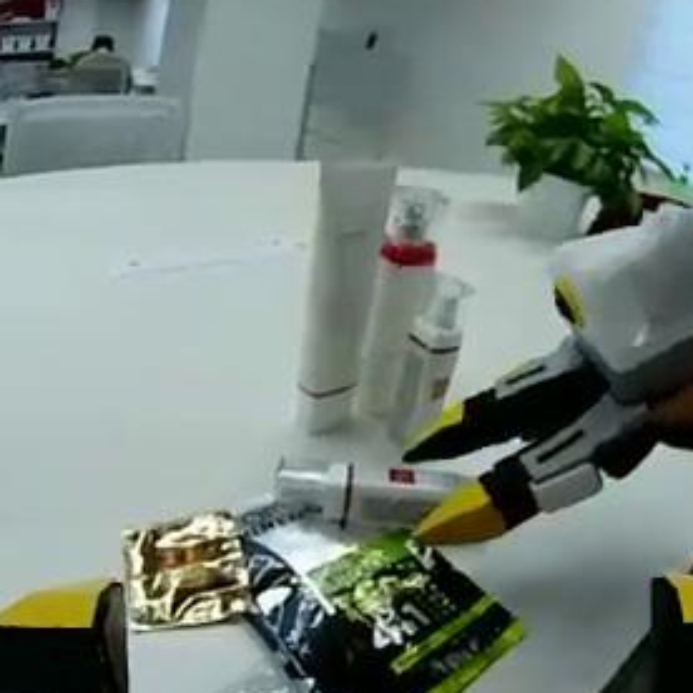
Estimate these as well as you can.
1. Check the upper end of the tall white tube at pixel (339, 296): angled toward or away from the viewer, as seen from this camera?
toward
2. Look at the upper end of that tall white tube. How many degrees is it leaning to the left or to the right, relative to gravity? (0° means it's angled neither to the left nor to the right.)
left by 2°
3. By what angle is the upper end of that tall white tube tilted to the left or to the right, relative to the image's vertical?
right by 7°
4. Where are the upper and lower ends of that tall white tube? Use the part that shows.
(357, 159) and (324, 434)
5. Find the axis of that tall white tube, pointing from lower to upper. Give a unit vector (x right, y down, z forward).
(0.11, -0.88, -0.46)
